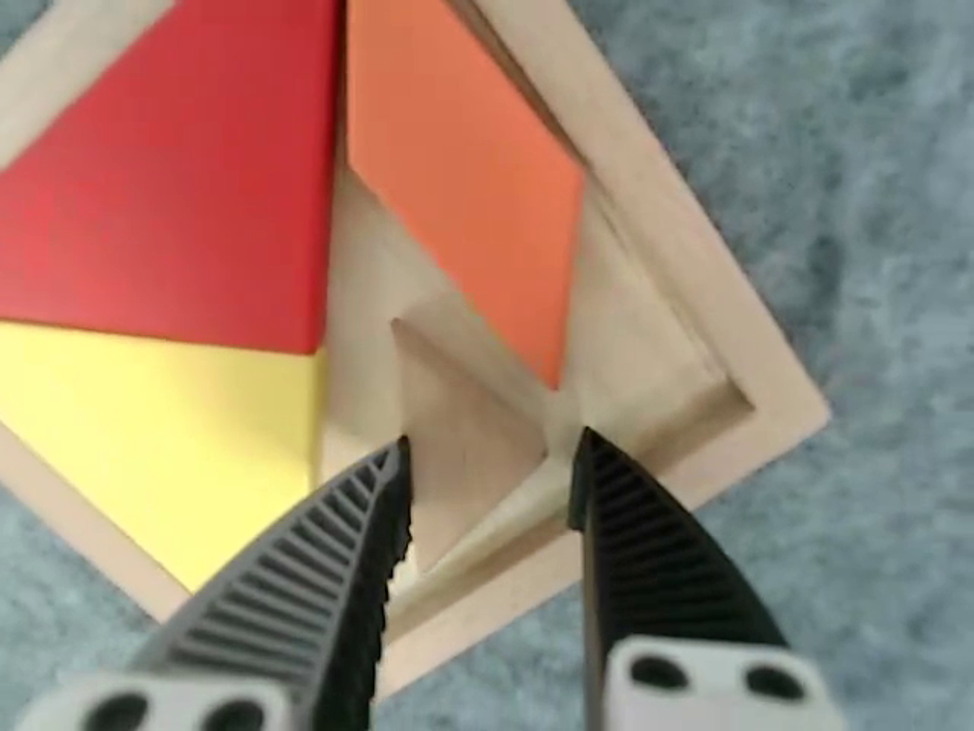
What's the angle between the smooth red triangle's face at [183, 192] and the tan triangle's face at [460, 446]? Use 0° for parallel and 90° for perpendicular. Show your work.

Normal (right, down, forward): [-0.02, 0.33, -0.94]
Other normal: [0.04, 0.26, -0.96]
Result: 5°

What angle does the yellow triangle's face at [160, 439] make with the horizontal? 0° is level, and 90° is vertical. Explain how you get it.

Normal (right, down, forward): [-0.01, 0.36, -0.93]
Up: [-0.01, 0.35, -0.93]
Result: 0°

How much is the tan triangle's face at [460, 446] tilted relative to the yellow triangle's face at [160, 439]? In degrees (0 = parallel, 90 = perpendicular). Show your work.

Normal (right, down, forward): [0.04, 0.26, -0.96]
Other normal: [-0.01, 0.36, -0.93]
Result: 6°

